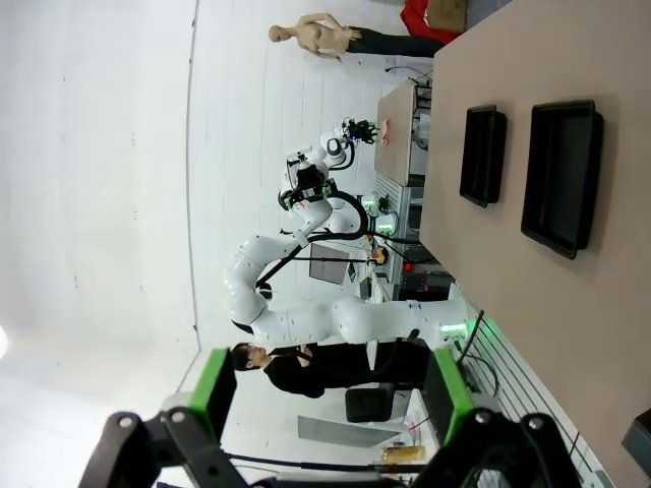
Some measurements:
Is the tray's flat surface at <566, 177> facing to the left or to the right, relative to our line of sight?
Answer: left
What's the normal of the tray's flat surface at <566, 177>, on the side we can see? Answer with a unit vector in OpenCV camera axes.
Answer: x=-1.00, y=-0.04, z=-0.03
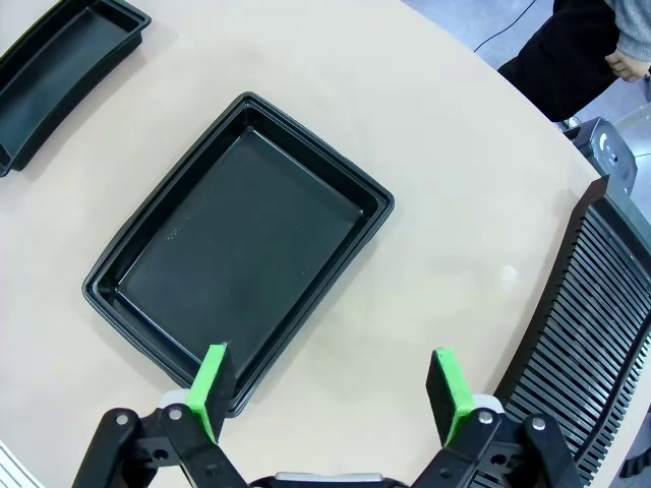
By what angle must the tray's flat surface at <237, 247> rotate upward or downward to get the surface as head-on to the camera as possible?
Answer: turn it 9° down
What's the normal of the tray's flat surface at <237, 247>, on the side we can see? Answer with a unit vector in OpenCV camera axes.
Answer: x=0.15, y=-0.17, z=-0.97
